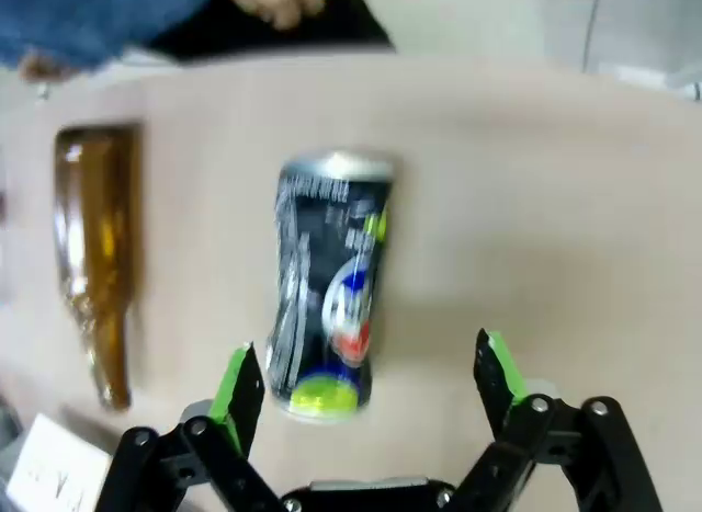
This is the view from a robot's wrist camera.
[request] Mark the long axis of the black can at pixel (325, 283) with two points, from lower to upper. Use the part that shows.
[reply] (311, 418) and (341, 149)
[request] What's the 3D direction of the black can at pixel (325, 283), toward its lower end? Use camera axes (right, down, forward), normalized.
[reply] [-0.12, 0.97, 0.20]
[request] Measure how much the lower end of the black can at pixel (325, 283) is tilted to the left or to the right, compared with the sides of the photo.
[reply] 6° left.
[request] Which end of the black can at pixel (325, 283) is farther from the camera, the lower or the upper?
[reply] Lower.
